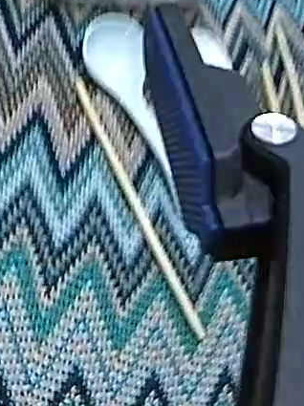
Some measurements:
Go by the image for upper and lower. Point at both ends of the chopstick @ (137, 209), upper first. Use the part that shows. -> (73, 75) and (203, 338)
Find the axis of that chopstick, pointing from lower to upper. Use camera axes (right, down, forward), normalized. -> x=-0.43, y=-0.87, z=0.23
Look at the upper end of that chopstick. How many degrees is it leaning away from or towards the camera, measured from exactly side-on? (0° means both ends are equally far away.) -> 14° away
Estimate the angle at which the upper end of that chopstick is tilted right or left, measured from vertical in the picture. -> 26° left
